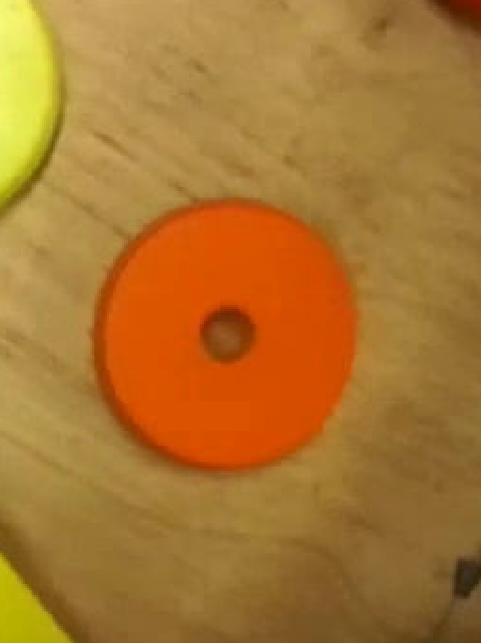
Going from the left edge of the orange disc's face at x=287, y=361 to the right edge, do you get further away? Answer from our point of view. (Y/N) Y
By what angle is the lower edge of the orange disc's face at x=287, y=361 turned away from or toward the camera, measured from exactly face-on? away from the camera by 4°
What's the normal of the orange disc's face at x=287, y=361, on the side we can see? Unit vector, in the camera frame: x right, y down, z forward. [0.17, 0.03, -0.99]
